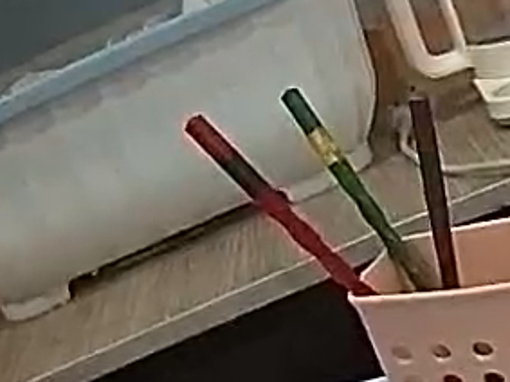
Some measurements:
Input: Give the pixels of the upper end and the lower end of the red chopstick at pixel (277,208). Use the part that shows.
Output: (189,117) and (366,298)
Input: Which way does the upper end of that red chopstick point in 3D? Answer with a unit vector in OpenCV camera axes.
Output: (-0.70, -0.70, -0.15)
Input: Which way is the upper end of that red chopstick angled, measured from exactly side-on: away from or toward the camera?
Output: toward
